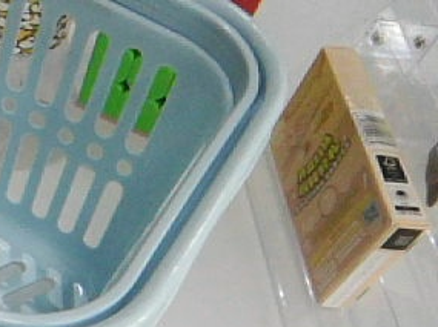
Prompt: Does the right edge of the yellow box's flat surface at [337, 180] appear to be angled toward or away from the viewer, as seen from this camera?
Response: Toward the viewer

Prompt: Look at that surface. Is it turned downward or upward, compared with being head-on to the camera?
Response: Upward

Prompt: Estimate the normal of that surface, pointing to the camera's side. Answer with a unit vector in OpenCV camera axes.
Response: [-0.90, -0.11, -0.41]

